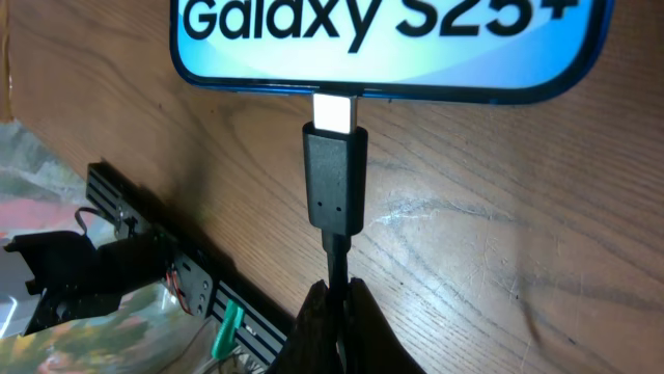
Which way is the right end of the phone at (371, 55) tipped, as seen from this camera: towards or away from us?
Towards
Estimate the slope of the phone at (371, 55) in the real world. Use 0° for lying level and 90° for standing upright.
7°
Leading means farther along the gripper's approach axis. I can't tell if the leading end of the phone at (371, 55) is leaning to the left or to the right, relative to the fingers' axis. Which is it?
Left
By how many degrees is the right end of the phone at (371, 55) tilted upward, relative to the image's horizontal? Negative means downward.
-2
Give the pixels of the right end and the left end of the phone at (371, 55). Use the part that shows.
(596, 64) and (170, 49)
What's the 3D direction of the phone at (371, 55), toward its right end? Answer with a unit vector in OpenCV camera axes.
[0.91, 0.18, -0.37]
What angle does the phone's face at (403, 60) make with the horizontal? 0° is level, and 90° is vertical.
7°
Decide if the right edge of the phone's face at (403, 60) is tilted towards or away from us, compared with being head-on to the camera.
Towards
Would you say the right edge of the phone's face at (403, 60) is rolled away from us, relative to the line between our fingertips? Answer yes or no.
No
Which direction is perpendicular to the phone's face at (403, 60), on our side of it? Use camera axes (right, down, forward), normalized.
[-0.41, 0.22, -0.89]
